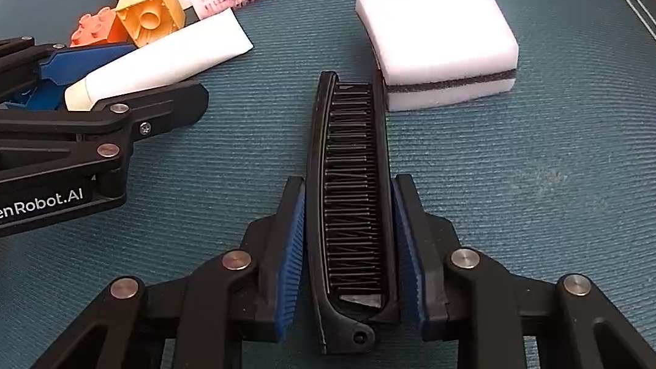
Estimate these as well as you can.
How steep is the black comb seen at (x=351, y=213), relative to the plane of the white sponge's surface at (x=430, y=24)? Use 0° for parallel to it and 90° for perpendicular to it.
6°
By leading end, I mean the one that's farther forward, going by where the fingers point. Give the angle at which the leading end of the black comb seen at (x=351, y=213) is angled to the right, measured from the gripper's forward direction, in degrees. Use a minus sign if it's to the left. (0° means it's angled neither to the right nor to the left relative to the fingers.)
-4
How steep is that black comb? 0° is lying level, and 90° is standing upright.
1°
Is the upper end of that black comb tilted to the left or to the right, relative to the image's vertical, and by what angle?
4° left
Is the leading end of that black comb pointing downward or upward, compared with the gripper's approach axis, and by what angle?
35° up
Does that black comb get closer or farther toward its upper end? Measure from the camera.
Farther
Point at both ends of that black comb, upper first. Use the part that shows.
(x=341, y=70) and (x=361, y=353)
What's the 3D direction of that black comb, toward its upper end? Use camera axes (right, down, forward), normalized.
[-0.03, -0.90, 0.43]
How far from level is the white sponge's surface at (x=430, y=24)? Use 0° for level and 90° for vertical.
10°
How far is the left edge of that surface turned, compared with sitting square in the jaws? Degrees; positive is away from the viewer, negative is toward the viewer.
14
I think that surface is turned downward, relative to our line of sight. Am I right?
No
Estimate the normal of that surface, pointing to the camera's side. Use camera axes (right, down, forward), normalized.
[-0.28, -0.31, -0.91]
